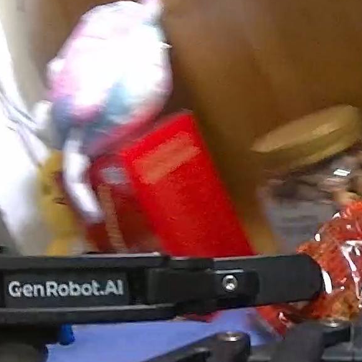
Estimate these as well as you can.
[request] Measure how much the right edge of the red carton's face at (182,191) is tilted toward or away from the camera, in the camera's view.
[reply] 32° away
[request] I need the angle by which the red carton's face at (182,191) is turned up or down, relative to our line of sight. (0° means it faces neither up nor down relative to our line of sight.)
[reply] 6° up
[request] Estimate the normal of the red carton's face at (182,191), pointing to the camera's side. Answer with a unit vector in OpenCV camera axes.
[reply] [0.52, -0.11, -0.85]
